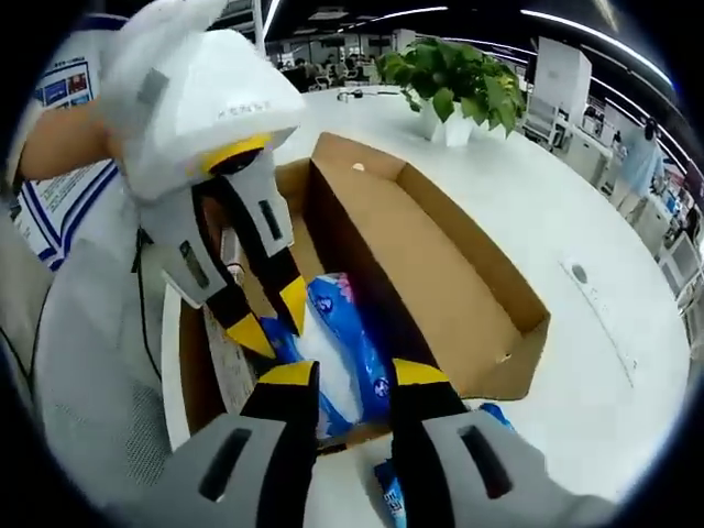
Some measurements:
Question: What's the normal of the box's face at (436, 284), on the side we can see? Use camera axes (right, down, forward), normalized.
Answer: x=0.43, y=-0.70, z=-0.58

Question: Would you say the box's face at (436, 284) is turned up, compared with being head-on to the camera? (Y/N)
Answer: Y

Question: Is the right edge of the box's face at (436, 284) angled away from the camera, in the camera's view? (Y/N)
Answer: Y

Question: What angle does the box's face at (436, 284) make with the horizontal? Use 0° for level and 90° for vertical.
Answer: 30 degrees

